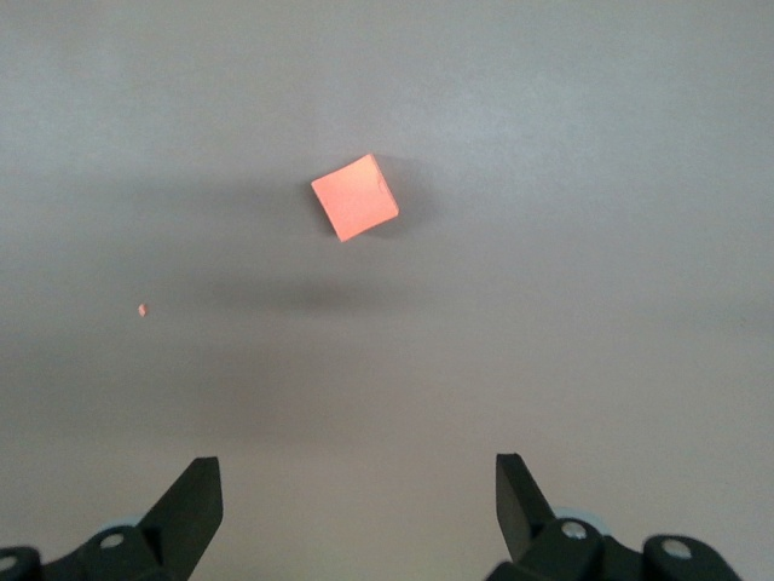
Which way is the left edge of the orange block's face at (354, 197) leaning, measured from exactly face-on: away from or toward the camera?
Away
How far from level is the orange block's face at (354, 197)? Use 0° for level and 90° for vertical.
4 deg
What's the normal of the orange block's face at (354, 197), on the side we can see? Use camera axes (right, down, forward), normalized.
x=-0.13, y=0.25, z=-0.96
